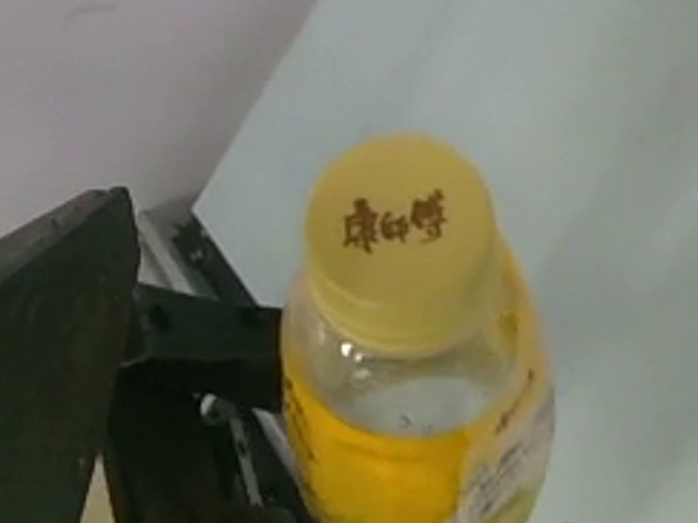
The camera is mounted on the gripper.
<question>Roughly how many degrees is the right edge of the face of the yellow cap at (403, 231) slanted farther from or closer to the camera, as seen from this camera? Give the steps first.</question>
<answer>Normal (right, down, forward): x=-0.13, y=-0.25, z=-0.96
Result: Closer by 5 deg</answer>
